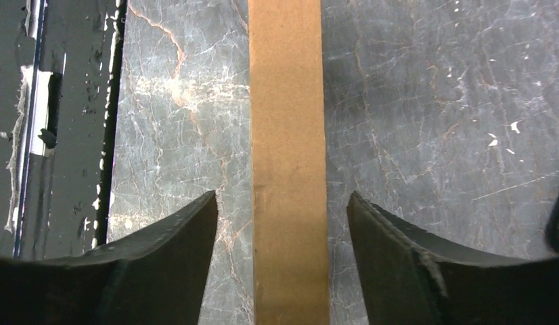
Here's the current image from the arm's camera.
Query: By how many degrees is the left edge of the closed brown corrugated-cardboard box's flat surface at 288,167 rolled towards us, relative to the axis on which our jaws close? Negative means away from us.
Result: 3
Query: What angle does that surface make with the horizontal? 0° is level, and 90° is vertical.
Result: 1°
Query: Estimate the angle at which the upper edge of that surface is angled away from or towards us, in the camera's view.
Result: away by 2°
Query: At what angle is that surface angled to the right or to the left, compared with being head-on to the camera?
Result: right by 4°
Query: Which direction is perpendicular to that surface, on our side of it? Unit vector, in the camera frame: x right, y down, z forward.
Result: [0.03, -0.05, -1.00]
